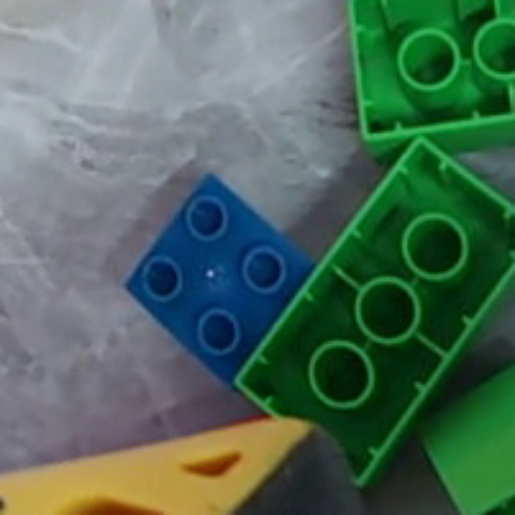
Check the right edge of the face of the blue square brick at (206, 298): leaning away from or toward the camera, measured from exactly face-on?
Toward
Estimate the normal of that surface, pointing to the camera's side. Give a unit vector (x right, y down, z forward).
[-0.27, -0.16, -0.95]
